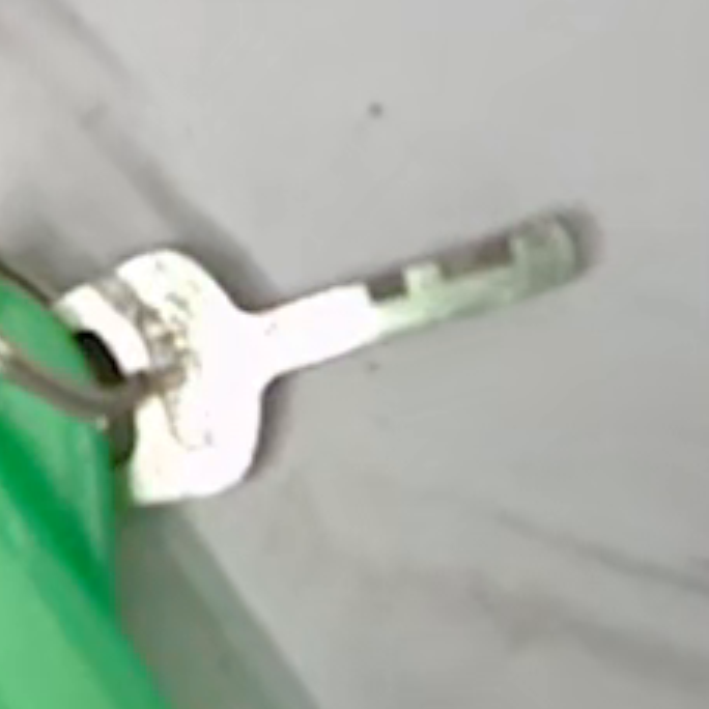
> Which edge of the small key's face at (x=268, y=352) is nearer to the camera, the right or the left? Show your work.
Normal (right, down, forward): x=-0.29, y=0.10, z=-0.95
Result: right
